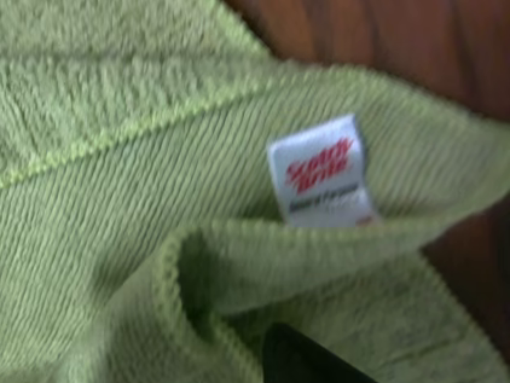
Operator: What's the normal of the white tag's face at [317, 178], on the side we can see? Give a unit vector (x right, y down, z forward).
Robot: (0.19, 0.29, -0.94)
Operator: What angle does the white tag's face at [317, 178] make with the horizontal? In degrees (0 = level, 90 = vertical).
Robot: 4 degrees
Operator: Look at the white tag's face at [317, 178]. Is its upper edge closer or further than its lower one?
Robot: Closer
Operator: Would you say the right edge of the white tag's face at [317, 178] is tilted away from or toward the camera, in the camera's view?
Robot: Away
